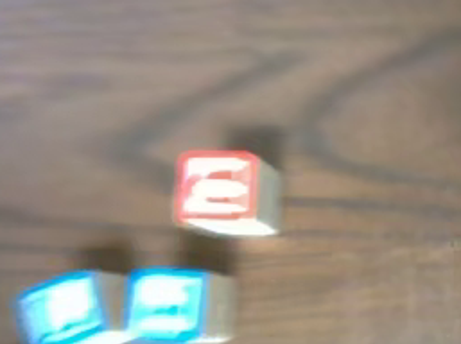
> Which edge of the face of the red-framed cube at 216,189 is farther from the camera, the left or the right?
The left edge
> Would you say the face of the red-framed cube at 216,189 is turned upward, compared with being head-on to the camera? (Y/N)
Y
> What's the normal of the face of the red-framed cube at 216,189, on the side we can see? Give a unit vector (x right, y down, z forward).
(-0.44, -0.26, -0.86)
